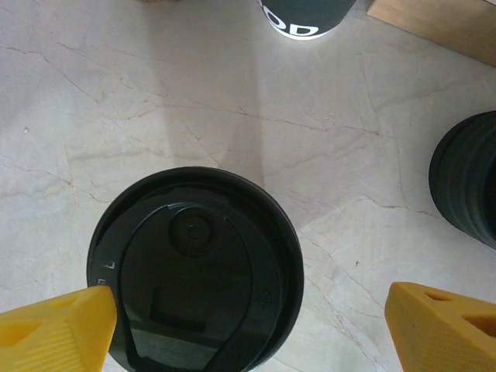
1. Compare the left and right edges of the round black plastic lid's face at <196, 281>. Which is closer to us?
the right edge
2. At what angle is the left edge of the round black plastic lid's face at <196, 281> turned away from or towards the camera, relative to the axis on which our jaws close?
away from the camera by 5°
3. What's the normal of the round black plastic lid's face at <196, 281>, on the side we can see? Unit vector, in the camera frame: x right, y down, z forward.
x=-0.09, y=0.02, z=-1.00
